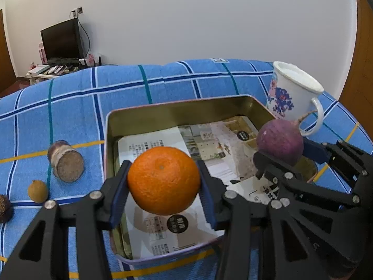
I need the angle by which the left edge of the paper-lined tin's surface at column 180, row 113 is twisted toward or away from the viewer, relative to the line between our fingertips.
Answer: Toward by 14 degrees.
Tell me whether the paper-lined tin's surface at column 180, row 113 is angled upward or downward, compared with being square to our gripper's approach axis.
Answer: Down.
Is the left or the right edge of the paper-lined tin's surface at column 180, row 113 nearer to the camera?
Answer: Left.
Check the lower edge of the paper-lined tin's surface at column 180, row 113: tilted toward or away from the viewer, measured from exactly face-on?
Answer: Away.
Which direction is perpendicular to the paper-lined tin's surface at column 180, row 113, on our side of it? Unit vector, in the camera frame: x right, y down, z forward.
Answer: (0.35, 0.73, -0.59)
